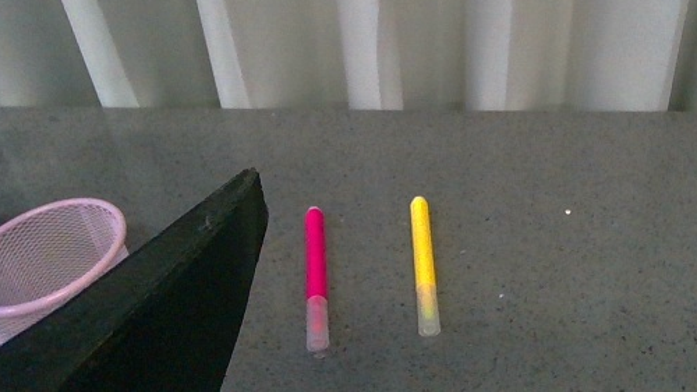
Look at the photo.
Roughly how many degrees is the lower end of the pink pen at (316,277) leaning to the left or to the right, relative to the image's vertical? Right by 2°.
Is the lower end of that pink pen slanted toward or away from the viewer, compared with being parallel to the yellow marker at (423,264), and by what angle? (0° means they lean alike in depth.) Toward by 1°.
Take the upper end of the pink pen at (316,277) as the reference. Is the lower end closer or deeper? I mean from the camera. Closer.
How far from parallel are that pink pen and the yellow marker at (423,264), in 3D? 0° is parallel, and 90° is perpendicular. 7°.
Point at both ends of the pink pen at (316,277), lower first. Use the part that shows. (318,352) and (314,207)
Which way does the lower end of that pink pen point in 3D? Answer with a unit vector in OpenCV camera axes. (0.08, 0.71, -0.70)
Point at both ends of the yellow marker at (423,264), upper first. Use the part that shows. (418,197) and (429,335)
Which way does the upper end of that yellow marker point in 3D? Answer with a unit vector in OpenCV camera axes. (0.03, -0.72, 0.69)
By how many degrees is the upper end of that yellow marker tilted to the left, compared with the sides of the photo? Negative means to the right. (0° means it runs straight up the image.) 5
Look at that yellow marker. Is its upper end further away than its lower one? Yes.
